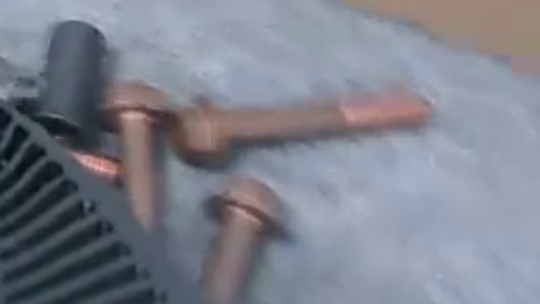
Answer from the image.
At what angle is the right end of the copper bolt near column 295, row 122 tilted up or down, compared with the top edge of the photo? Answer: Up by 7°.
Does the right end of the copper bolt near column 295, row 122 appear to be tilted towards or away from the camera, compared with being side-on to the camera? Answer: Away.
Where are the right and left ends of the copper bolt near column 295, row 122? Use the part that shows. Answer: column 431, row 105 and column 171, row 138
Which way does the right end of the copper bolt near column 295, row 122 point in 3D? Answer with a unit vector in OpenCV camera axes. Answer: (0.87, -0.16, 0.47)
